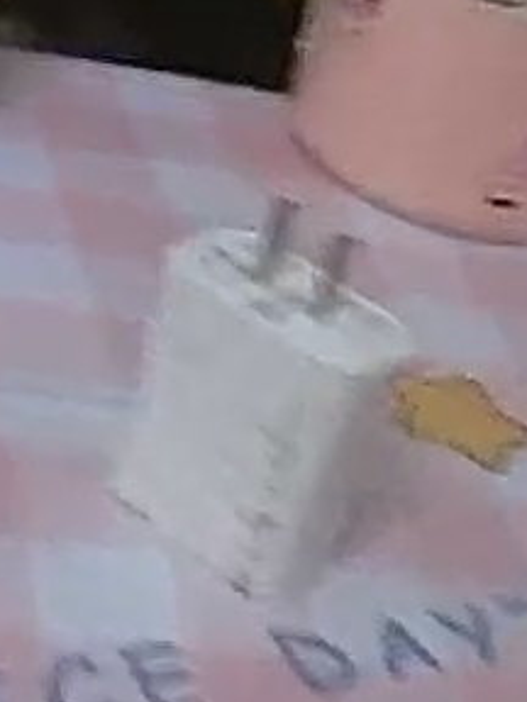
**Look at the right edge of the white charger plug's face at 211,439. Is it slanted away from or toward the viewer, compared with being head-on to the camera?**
toward the viewer

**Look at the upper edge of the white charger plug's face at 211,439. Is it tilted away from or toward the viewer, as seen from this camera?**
toward the viewer

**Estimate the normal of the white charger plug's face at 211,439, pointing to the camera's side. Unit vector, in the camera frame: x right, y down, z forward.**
x=-0.57, y=0.29, z=-0.77

